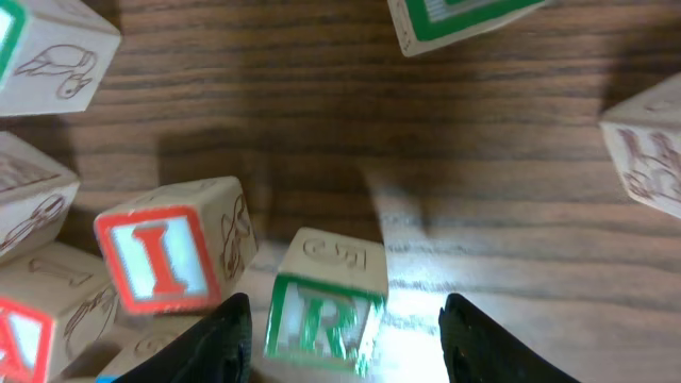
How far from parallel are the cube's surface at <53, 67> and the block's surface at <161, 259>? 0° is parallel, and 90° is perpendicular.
89 degrees
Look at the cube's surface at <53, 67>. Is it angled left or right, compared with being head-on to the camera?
right
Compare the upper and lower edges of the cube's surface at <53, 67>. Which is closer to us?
upper
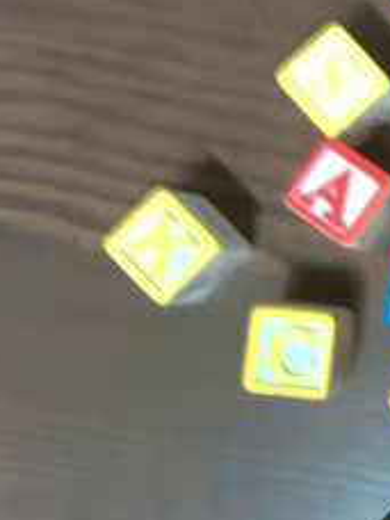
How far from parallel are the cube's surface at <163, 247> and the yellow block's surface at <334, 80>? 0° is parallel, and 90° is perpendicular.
2 degrees
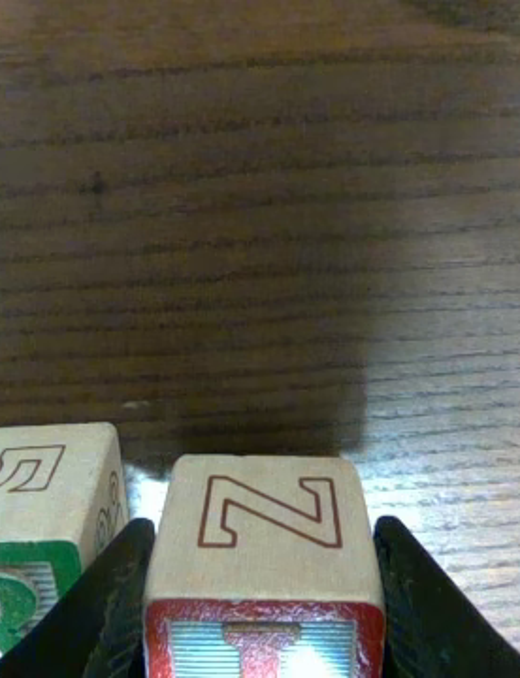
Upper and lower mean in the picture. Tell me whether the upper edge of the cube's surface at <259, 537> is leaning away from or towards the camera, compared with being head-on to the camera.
away
